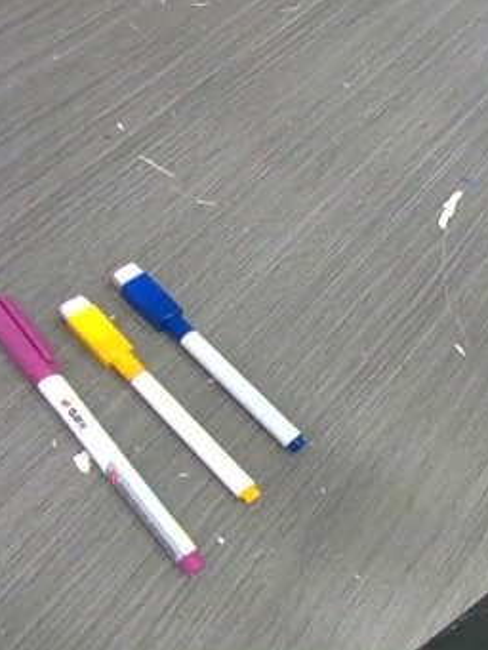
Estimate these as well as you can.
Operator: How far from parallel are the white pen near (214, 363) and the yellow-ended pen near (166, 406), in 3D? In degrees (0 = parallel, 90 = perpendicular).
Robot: 3°
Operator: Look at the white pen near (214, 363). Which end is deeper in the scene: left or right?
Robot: the left end
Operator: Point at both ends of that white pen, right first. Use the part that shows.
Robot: (300, 448) and (118, 269)
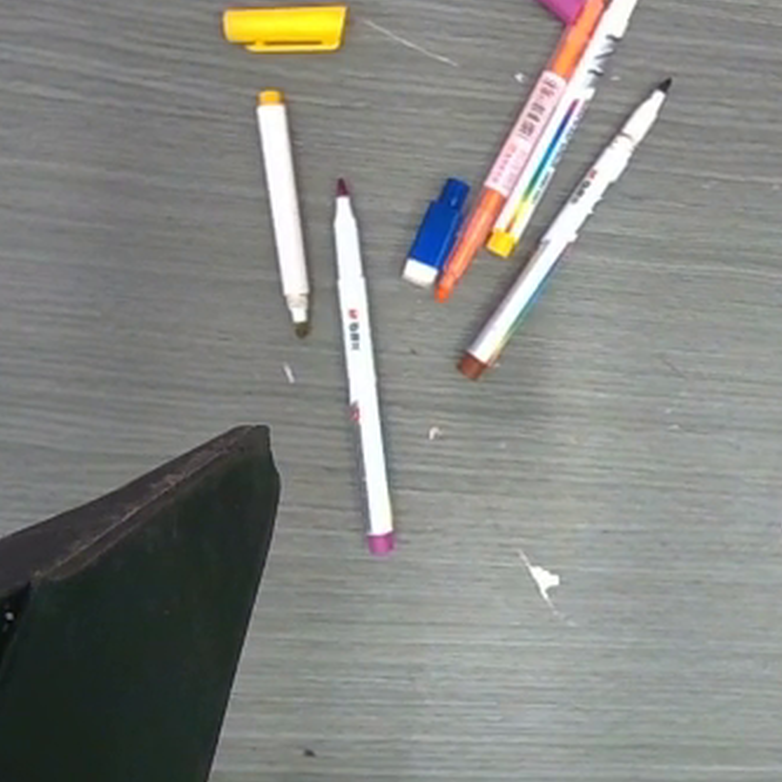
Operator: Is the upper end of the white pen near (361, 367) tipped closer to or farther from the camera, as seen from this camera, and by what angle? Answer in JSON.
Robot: {"direction": "closer", "degrees": 1}
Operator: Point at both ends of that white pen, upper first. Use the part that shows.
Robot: (338, 179) and (384, 554)
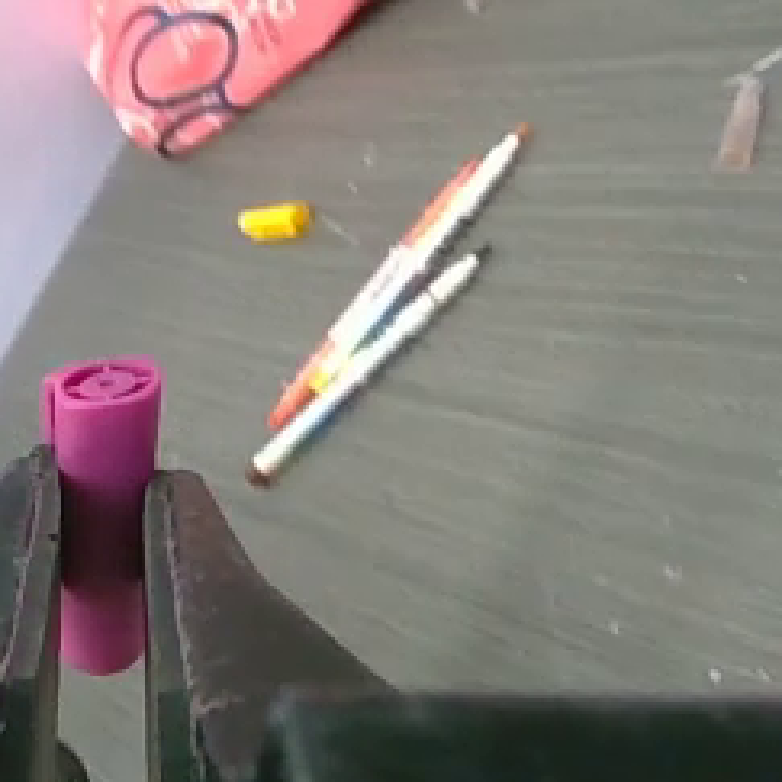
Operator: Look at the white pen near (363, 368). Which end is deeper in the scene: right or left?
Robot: the left end
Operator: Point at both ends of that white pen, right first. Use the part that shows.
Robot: (480, 255) and (249, 477)
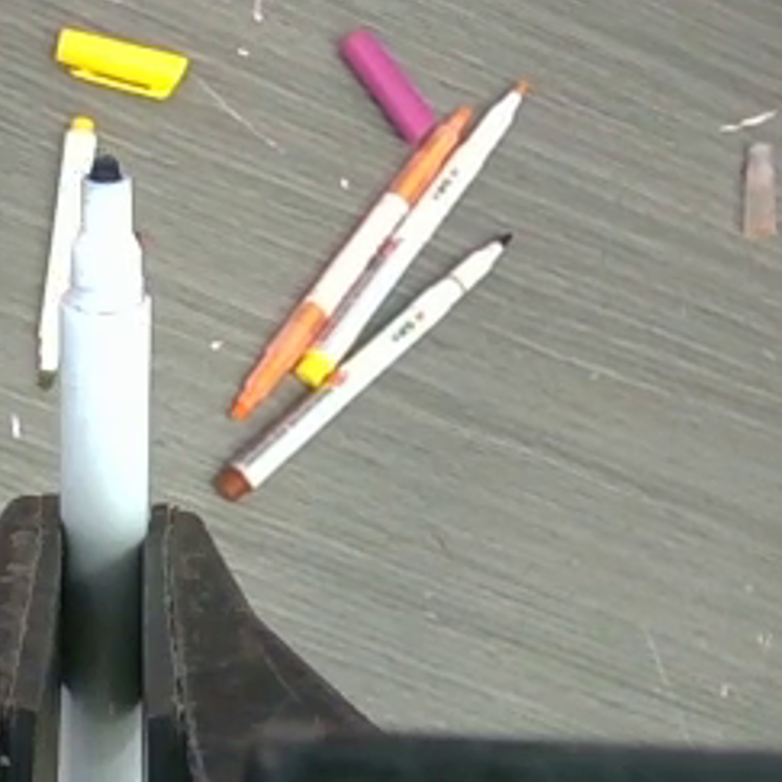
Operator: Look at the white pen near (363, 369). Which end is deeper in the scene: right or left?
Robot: the right end
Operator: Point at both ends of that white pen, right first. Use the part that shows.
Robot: (510, 237) and (222, 496)
